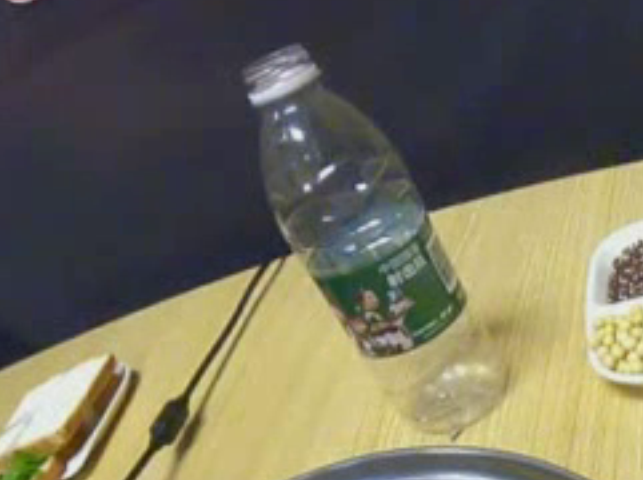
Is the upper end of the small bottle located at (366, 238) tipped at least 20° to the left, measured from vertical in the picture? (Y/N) Y
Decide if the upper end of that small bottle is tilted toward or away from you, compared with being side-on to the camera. Toward me
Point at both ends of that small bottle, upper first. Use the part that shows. (270, 53) and (475, 422)
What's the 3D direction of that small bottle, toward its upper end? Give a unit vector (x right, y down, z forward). x=-0.47, y=-0.86, z=-0.20
